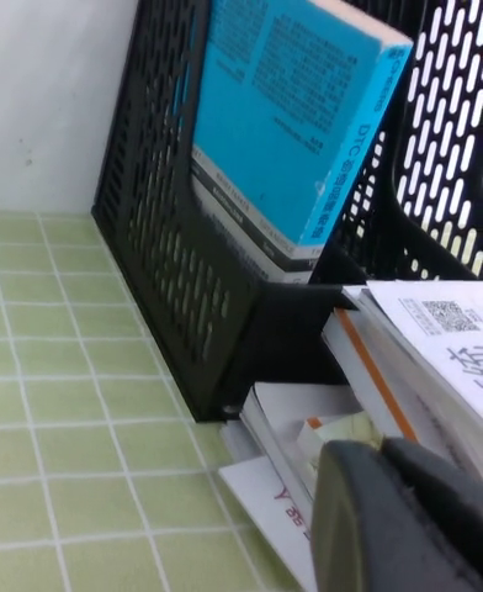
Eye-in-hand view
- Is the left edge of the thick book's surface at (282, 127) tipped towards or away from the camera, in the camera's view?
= Away.
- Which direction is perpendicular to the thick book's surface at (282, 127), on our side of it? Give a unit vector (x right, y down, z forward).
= (-0.84, 0.04, -0.55)
